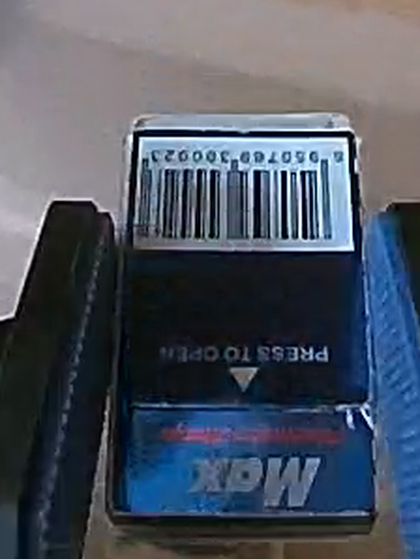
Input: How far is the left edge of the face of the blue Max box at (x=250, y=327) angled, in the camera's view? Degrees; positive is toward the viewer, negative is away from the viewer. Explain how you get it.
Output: Normal (right, down, forward): x=-0.06, y=-0.46, z=-0.89
Result: -2
